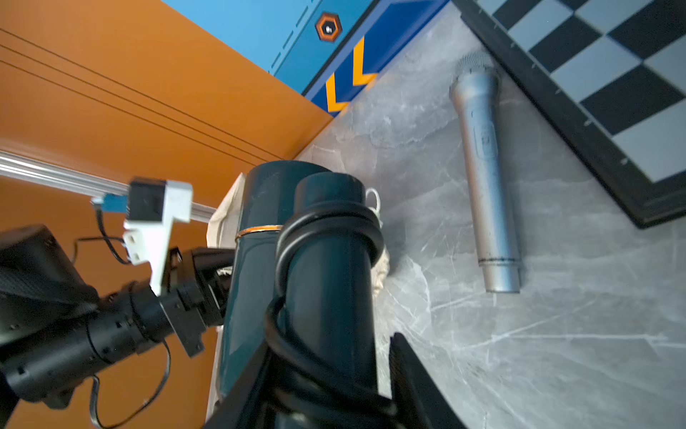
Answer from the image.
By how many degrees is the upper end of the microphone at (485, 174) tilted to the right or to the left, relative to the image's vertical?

8 degrees left

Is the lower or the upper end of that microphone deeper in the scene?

upper

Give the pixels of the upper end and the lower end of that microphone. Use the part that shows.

(467, 54) and (502, 292)

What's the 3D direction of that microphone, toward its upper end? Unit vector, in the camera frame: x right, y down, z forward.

[0.02, -0.97, 0.26]

